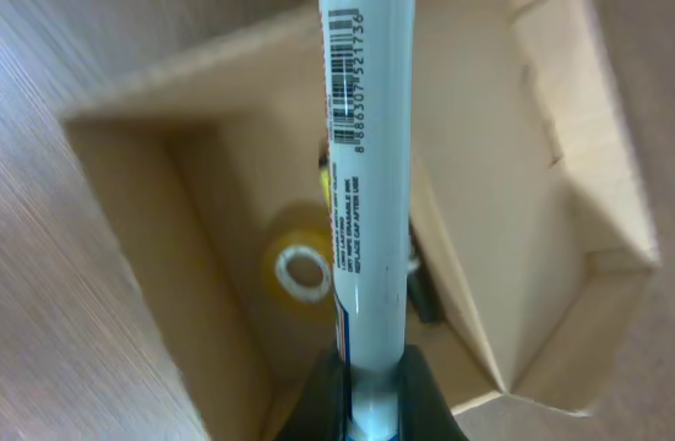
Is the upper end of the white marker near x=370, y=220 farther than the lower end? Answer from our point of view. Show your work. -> Ends: upper x=371, y=0; lower x=369, y=440
Axis, lower to upper (right, down, forward): [-0.02, -0.96, -0.29]
Result: no
